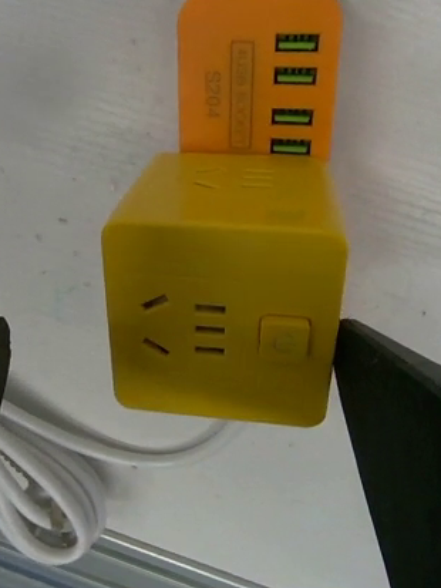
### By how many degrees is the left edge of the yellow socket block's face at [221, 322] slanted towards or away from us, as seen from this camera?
Away by 7°

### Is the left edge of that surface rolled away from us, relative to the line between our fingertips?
Yep

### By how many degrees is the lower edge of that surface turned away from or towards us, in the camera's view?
Away by 32°

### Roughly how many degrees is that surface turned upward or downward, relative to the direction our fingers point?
Up by 24°

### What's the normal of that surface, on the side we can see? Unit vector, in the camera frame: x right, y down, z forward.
(-0.11, 0.48, -0.87)

